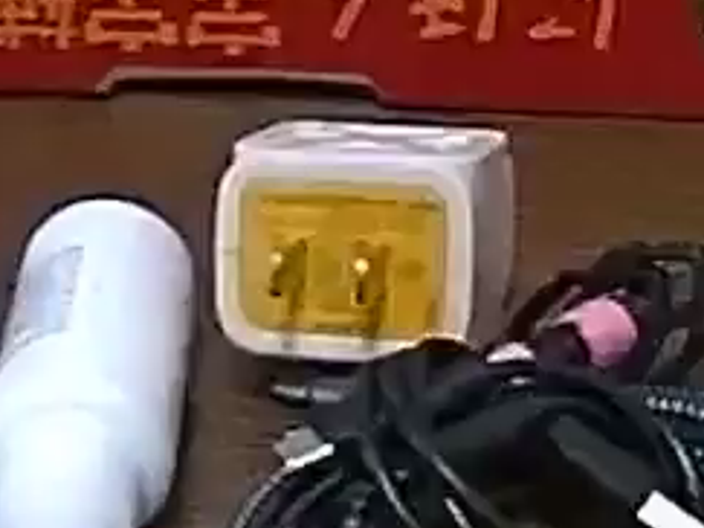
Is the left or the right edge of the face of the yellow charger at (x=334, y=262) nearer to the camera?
The right edge.
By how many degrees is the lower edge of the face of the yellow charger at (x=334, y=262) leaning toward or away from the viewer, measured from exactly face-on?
9 degrees away from the viewer.
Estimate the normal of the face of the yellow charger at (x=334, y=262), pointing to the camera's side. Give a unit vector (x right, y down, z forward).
(-0.21, 0.16, -0.97)
